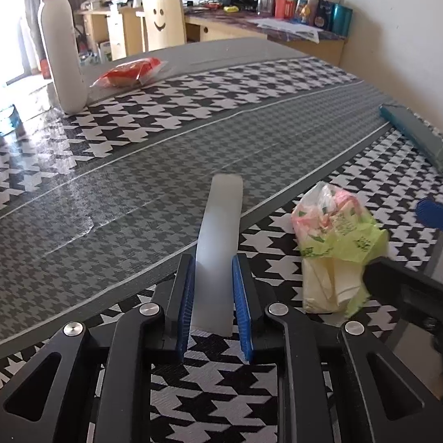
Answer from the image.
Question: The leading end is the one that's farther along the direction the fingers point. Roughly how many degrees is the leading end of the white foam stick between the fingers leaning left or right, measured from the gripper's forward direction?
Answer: Right by 9 degrees.

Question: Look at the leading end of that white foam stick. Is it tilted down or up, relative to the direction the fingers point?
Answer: Up.

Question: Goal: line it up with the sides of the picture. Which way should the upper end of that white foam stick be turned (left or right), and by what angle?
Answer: Turn it left by 7 degrees.

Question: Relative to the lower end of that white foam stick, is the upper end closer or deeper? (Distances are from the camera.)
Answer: Deeper.

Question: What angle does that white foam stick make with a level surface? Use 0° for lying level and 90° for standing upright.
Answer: 2 degrees.

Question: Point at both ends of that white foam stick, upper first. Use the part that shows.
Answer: 227,173 and 205,334

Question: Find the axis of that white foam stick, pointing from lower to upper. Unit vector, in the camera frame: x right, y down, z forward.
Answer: [0.10, -0.83, 0.55]

